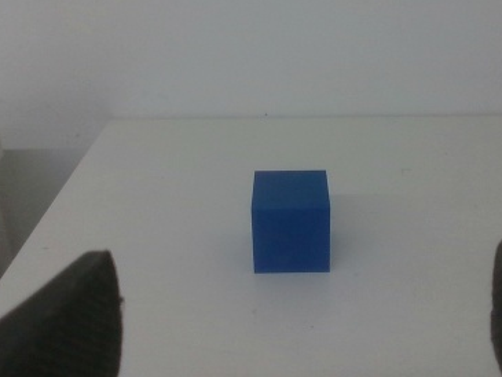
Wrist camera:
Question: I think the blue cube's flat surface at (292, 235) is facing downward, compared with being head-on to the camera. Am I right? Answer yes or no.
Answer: yes

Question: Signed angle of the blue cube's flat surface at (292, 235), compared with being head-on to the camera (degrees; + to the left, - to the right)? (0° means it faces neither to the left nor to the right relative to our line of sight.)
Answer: 0

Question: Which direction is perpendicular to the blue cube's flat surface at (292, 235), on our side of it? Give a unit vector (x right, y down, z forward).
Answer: [-0.05, 0.55, -0.83]

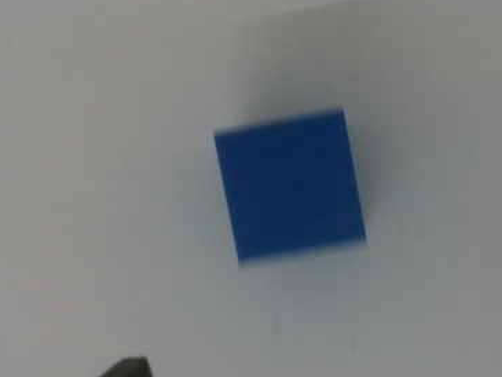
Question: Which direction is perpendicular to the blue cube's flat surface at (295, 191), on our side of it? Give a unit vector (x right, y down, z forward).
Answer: [-0.15, -0.03, -0.99]

